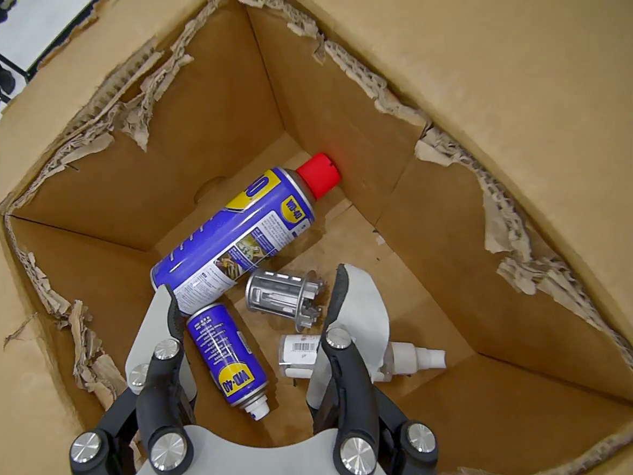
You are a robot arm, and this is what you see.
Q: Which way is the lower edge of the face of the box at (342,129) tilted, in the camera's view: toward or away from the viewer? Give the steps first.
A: Normal (right, down, forward): (-0.78, 0.62, -0.09)
Result: away from the viewer
